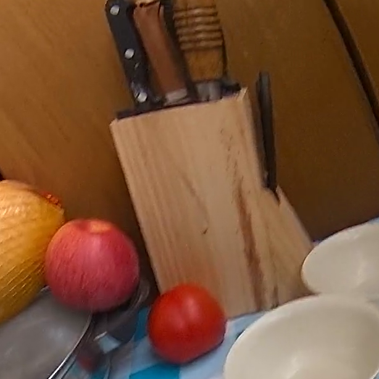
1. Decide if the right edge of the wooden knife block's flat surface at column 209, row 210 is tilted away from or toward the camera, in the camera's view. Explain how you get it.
Normal (right, down, forward): [-0.17, 0.33, -0.93]
Result: Toward the camera
